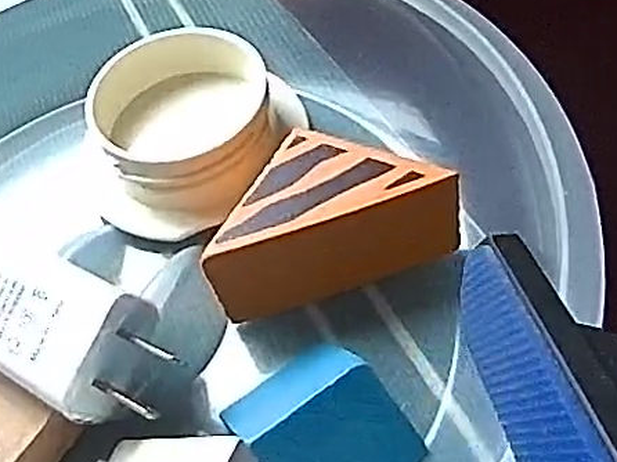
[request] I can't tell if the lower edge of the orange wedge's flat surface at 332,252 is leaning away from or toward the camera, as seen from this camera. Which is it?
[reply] away
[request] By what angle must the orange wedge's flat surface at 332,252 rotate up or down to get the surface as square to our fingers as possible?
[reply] turn it 18° up
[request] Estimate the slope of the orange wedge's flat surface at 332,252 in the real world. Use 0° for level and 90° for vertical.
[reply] 86°
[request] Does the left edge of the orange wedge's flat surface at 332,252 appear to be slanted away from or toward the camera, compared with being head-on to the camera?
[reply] toward
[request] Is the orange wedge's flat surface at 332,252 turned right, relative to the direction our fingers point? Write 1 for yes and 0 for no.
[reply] 1
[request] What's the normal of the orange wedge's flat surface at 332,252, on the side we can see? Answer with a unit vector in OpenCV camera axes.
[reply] (0.24, 0.72, -0.65)
